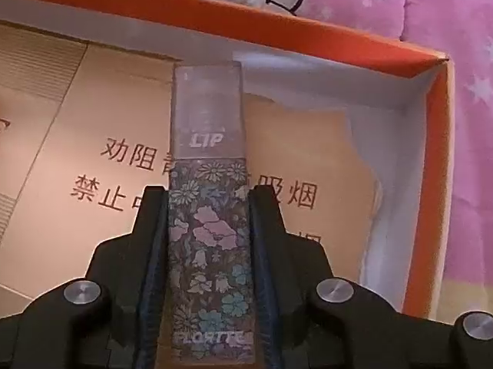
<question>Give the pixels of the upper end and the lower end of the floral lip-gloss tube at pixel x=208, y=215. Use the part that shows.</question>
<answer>x=203, y=63 and x=213, y=364</answer>
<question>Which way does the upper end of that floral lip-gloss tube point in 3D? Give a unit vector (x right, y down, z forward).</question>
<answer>x=-0.07, y=-0.93, z=0.36</answer>
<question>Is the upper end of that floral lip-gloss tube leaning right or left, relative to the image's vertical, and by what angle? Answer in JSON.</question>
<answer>{"direction": "left", "degrees": 2}</answer>
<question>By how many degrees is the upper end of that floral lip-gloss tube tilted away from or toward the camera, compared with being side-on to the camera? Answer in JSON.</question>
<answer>{"direction": "away", "degrees": 20}</answer>
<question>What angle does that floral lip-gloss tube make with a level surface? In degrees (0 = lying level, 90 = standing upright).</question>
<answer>3 degrees</answer>
